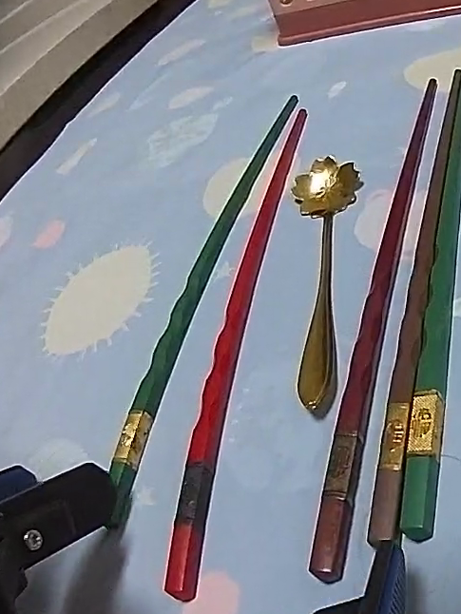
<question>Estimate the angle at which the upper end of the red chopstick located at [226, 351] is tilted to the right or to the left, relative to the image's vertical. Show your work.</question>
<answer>Ends: upper [304, 110]; lower [178, 600]
Result: 14 degrees to the right</answer>
